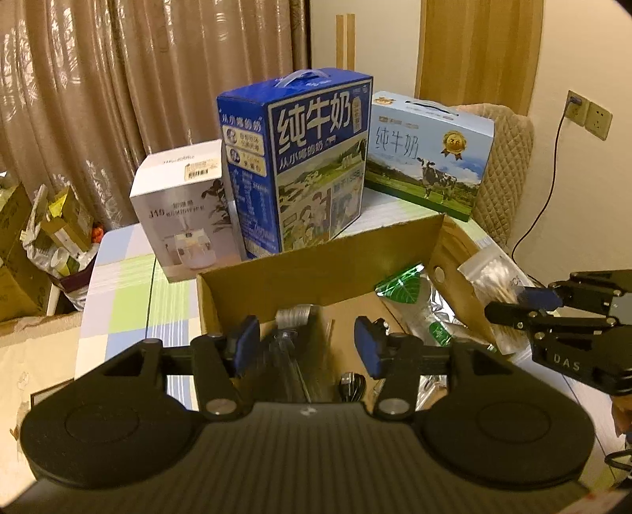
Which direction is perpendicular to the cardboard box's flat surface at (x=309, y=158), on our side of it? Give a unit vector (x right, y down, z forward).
(0.76, 0.45, -0.46)

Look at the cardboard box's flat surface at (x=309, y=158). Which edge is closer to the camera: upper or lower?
the upper edge

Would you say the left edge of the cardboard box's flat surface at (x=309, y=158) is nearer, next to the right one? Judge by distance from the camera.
yes

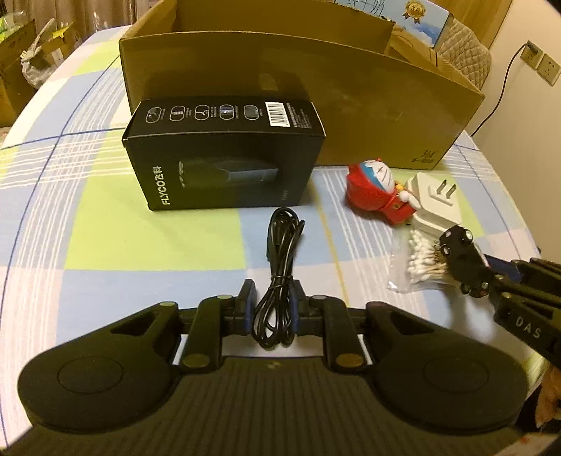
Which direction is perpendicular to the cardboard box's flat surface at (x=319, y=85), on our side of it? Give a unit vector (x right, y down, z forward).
(0.18, 0.87, -0.46)

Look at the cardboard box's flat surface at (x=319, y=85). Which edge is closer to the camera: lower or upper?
the upper edge

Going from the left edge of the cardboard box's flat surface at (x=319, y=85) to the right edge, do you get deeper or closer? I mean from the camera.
deeper

